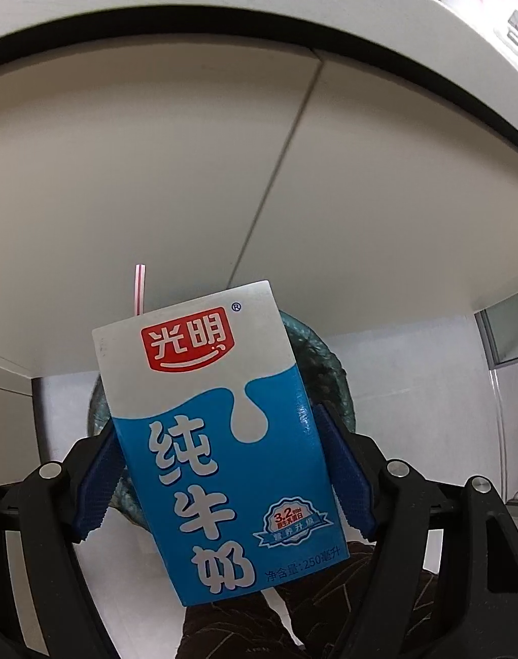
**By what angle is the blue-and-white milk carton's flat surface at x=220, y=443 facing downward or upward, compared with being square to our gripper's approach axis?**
31 degrees upward

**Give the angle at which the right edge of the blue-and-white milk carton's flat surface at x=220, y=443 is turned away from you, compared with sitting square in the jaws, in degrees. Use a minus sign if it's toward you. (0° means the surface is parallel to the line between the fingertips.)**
3

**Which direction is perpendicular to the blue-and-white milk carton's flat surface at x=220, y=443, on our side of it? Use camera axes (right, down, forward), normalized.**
[0.18, -0.28, -0.94]

